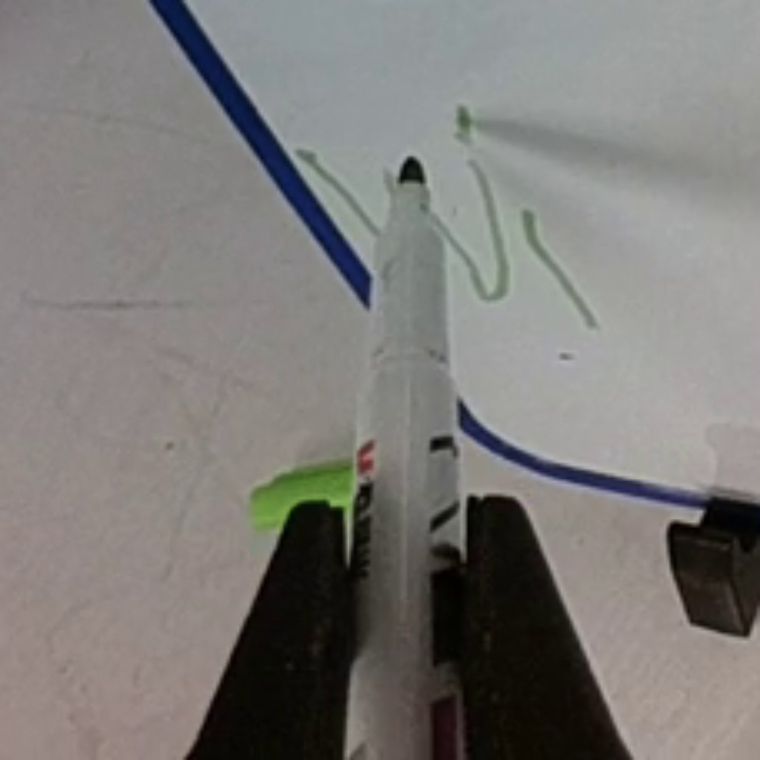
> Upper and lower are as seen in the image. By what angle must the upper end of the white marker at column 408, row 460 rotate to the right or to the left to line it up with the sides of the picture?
Turn it 1 deg left.
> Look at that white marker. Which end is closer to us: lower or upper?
Lower.
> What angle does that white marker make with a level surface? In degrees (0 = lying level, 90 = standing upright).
23 deg.
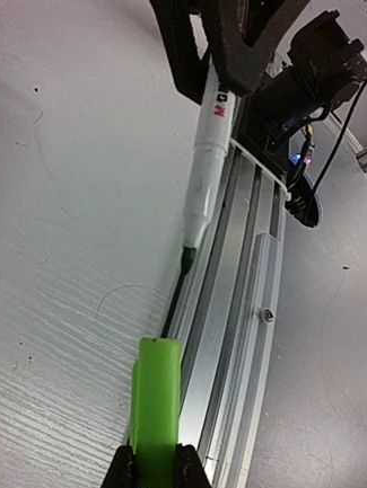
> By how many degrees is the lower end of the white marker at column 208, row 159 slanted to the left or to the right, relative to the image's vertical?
10 deg left.
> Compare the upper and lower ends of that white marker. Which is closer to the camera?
Lower.
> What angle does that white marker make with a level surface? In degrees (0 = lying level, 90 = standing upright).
23 deg.
